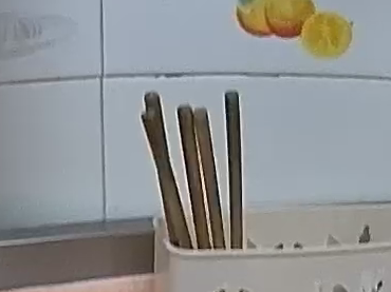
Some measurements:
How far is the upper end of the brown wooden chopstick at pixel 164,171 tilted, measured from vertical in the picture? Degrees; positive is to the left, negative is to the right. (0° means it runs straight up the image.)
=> 13
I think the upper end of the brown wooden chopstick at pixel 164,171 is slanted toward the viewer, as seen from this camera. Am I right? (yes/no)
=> Yes.
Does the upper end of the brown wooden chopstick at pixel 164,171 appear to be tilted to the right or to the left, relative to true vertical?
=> Left.
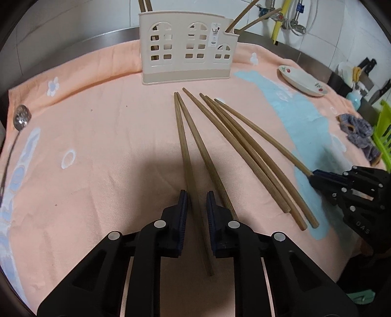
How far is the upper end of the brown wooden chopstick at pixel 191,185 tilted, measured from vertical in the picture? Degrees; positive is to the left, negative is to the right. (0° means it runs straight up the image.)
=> 11
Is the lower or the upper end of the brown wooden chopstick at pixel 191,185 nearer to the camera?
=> Lower.
